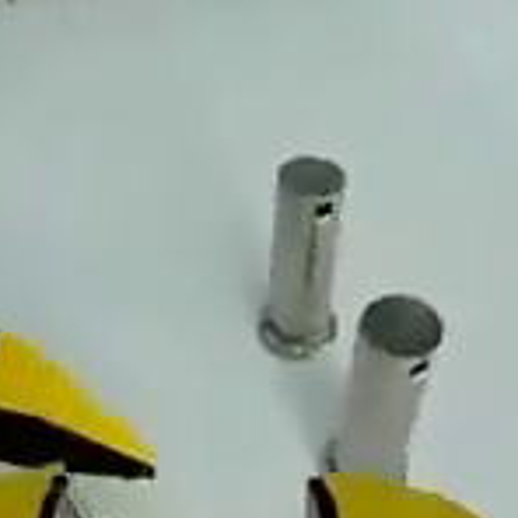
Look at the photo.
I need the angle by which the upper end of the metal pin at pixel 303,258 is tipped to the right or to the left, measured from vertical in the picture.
right by 6 deg
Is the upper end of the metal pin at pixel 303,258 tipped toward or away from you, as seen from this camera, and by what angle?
toward by 43 deg
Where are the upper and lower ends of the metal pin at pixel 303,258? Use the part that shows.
312,158 and 292,358
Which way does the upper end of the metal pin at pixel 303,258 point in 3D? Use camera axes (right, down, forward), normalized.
x=0.03, y=-0.74, z=-0.67
